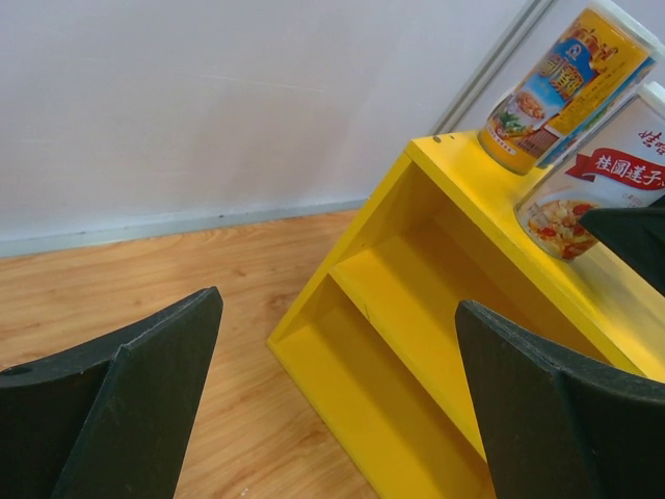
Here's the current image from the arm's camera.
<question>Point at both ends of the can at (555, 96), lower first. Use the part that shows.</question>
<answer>(496, 161) and (629, 15)</answer>
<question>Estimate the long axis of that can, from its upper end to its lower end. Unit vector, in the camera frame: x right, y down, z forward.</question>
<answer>x=-0.45, y=0.63, z=0.63</answer>
